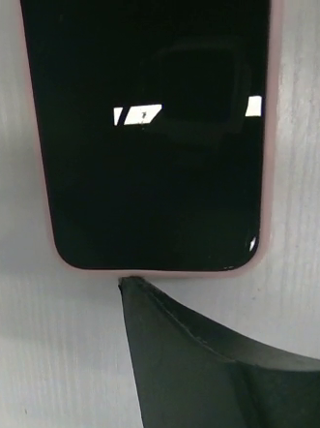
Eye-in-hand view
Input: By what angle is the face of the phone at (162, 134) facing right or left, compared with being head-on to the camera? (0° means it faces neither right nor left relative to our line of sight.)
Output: Left by 1 degree.
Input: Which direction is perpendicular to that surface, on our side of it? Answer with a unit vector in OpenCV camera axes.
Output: (-0.02, 0.30, -0.95)
